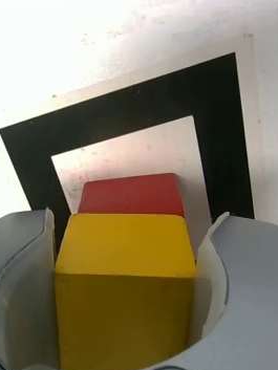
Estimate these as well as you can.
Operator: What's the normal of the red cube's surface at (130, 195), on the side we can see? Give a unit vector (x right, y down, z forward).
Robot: [-0.07, -0.91, -0.40]
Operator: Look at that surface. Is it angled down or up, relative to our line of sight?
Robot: up
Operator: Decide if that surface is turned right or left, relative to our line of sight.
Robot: left
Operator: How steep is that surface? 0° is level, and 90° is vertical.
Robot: 90 degrees
